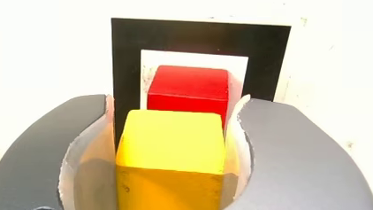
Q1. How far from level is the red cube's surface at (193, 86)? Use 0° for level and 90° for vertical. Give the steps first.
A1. Normal (right, down, forward): x=0.07, y=-0.88, z=-0.47
Up: x=-0.09, y=0.46, z=-0.88
Result: 90°

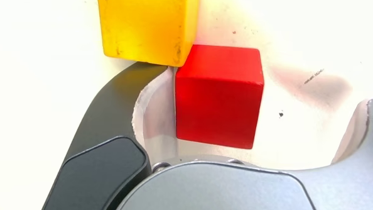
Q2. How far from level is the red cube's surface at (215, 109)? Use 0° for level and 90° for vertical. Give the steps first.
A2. Normal (right, down, forward): x=-0.19, y=0.54, z=-0.82
Up: x=-0.19, y=0.56, z=-0.81
Result: 1°

